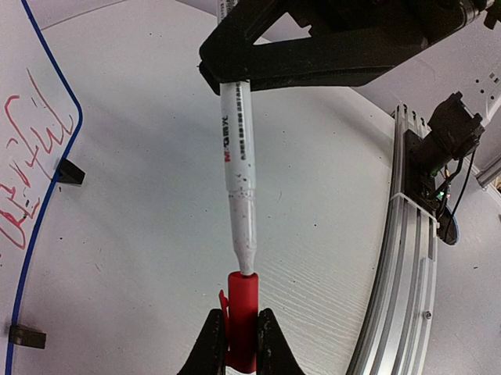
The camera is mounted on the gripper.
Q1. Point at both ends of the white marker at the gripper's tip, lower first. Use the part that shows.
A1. 246,275 and 235,82

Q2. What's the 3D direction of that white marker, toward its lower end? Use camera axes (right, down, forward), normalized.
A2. [0.06, 1.00, 0.01]

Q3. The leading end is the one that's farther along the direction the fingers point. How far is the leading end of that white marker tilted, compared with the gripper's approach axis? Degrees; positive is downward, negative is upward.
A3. -64

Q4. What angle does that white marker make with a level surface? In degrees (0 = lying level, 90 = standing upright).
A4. 32 degrees

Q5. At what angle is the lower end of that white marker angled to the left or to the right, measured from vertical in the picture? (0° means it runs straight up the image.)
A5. 3 degrees right

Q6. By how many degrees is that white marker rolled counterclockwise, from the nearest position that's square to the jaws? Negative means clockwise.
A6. 4

